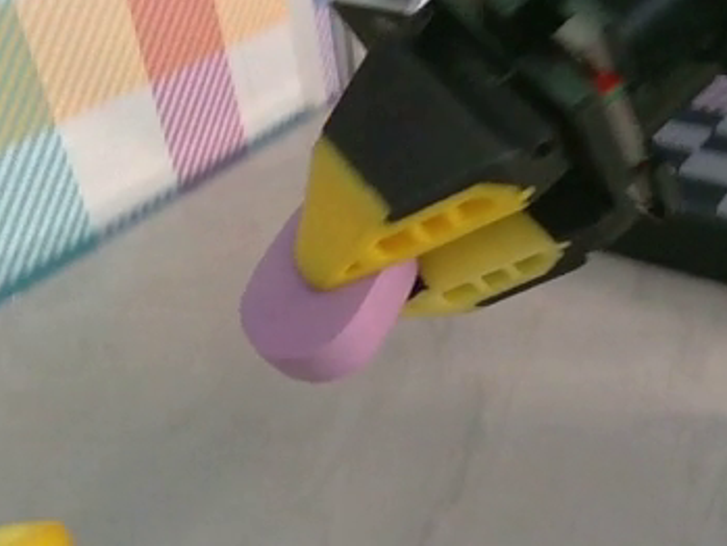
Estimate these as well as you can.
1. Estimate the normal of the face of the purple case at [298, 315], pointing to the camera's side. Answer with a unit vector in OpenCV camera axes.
[-0.44, -0.53, -0.72]
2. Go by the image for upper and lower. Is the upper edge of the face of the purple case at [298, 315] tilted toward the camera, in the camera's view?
no
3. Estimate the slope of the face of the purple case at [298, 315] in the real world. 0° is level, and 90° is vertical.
28 deg
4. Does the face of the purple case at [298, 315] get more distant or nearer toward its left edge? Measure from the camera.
more distant
